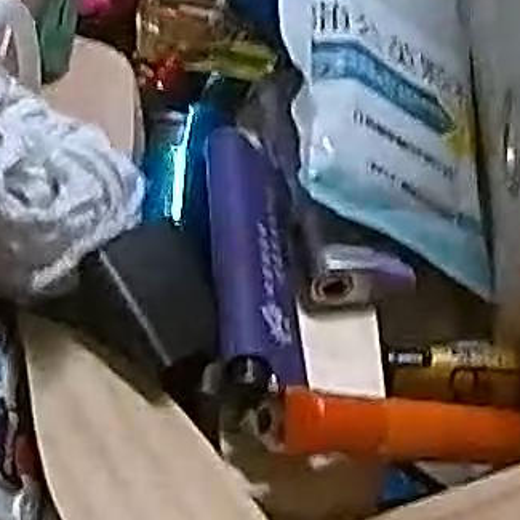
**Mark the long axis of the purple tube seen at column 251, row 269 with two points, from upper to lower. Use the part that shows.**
column 238, row 125 and column 267, row 413

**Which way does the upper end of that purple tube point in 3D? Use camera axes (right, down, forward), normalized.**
[-0.08, -0.74, 0.66]

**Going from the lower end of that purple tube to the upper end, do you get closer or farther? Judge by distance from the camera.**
farther

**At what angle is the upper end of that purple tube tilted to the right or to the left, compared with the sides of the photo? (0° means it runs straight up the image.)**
6° to the left

